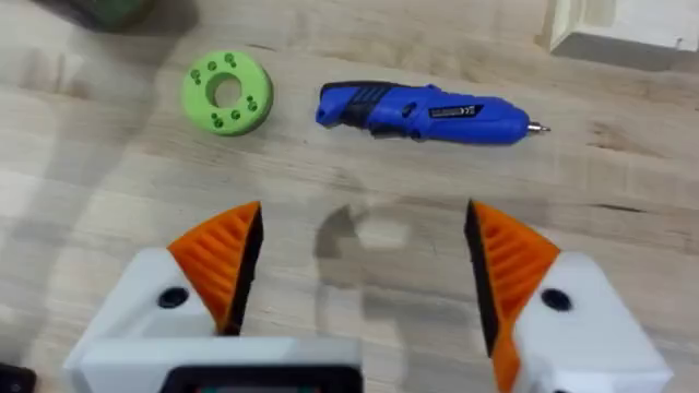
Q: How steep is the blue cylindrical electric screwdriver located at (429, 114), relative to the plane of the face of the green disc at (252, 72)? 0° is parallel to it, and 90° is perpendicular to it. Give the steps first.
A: Ends: right (549, 131); left (318, 99)
Axis, left to right (right, down, forward): (0.98, 0.16, -0.10)
Other normal: (-0.05, -0.07, -1.00)
Result: 3°
